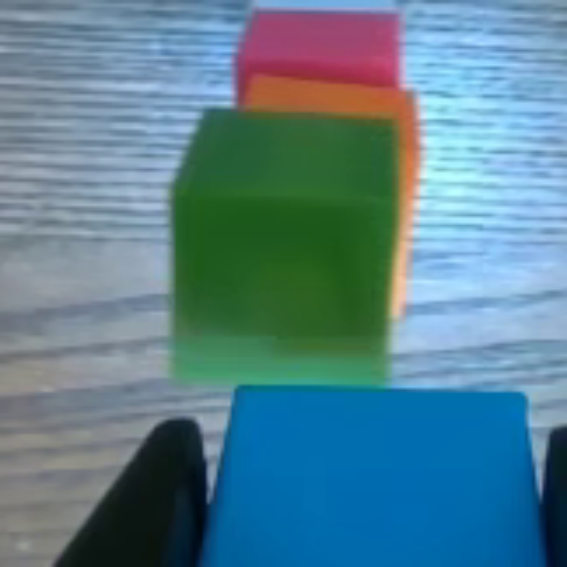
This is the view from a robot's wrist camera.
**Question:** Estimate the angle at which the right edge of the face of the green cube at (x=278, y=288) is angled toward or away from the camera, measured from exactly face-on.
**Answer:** 7° toward the camera

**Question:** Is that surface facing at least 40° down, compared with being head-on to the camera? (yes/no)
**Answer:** No

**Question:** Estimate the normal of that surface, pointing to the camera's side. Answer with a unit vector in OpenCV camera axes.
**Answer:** x=-0.10, y=0.40, z=-0.91

